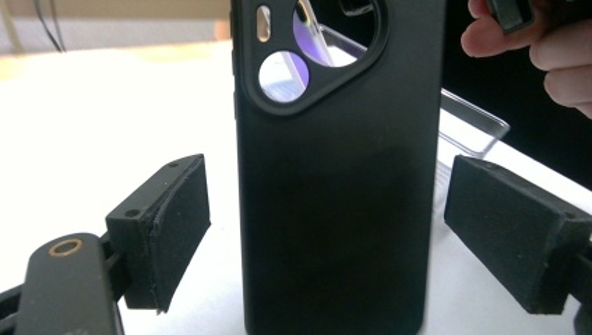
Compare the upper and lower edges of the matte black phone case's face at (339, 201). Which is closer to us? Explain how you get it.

Normal (right, down, forward): (0.08, 0.15, -0.99)
Result: Upper

